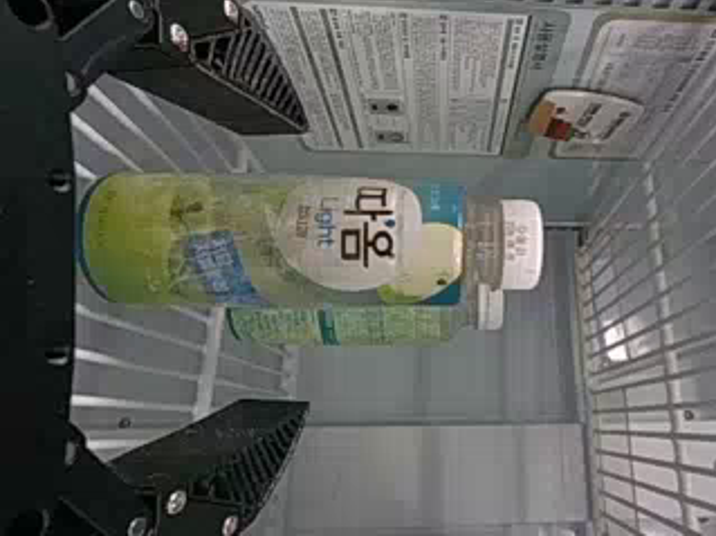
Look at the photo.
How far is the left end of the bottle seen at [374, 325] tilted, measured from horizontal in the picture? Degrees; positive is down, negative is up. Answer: 3
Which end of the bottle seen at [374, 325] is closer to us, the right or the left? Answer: The right end.
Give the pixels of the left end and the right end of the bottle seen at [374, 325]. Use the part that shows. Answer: [227, 332] and [505, 319]
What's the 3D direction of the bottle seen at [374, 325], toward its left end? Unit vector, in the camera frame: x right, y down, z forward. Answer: x=-0.99, y=0.04, z=0.17
